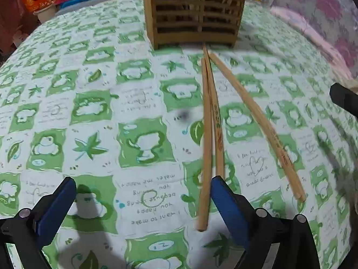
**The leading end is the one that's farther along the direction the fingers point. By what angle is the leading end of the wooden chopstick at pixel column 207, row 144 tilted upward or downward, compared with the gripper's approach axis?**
43° up

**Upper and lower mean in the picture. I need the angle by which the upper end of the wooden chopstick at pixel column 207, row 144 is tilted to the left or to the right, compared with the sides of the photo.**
0°

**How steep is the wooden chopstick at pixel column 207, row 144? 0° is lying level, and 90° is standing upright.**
0°

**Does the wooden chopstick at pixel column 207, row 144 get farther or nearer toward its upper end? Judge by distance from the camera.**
farther

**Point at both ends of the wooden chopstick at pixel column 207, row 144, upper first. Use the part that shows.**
column 202, row 58 and column 201, row 231

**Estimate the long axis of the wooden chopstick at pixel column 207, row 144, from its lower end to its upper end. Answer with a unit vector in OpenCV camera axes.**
x=0.08, y=-0.84, z=0.53

